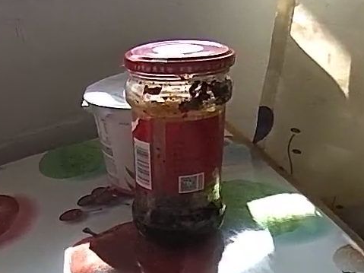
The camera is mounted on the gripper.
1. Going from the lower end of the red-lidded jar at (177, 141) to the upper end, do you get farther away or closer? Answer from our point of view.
closer
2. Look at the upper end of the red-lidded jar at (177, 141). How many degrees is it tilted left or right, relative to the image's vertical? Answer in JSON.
{"direction": "right", "degrees": 1}
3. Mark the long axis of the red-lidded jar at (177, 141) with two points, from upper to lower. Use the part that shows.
(181, 39) and (177, 244)
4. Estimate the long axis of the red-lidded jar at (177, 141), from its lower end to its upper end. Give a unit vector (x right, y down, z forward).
(0.00, -0.93, -0.37)
